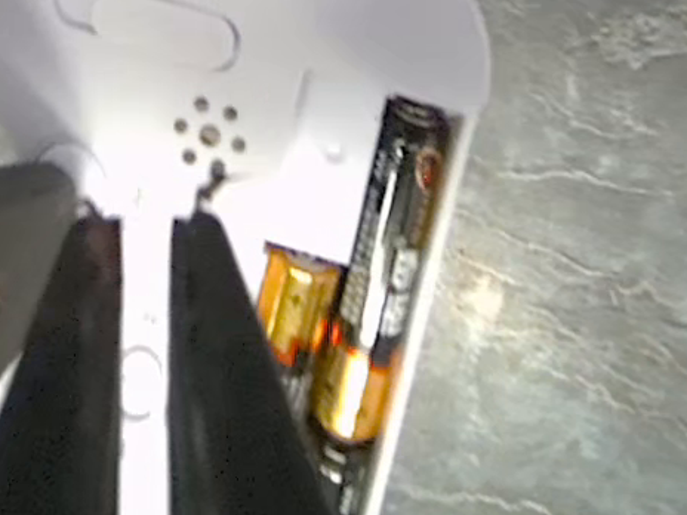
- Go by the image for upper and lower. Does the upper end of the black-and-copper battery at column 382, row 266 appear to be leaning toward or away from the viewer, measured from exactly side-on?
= toward the viewer
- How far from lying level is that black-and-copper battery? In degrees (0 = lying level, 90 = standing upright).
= 1°
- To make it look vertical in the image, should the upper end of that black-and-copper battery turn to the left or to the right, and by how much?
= turn it 15° to the left
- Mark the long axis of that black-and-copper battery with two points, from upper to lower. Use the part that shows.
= column 426, row 105 and column 334, row 445
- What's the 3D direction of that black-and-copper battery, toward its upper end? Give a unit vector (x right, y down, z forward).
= [0.31, -0.86, -0.41]
